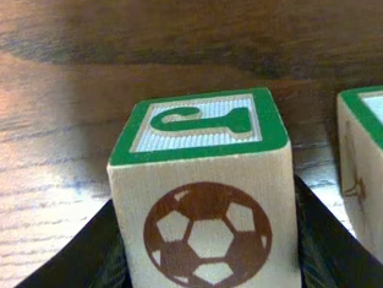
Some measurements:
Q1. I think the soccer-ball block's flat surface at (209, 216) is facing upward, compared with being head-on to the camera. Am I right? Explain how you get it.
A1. Normal (right, down, forward): [-0.06, 0.42, -0.90]
Result: no

